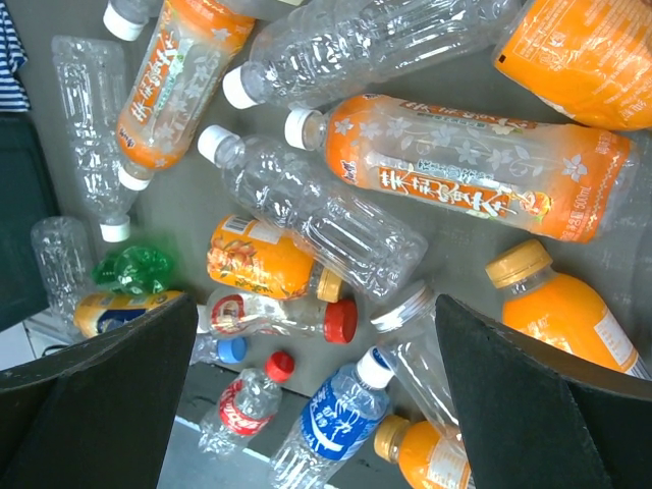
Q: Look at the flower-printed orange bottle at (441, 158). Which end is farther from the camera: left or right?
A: Left
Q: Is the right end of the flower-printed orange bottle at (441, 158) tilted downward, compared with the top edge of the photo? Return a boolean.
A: True
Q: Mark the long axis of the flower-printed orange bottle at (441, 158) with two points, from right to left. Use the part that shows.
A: (623, 199) and (286, 124)
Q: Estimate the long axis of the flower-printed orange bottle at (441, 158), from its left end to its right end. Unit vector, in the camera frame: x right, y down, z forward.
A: [0.86, 0.30, -0.41]
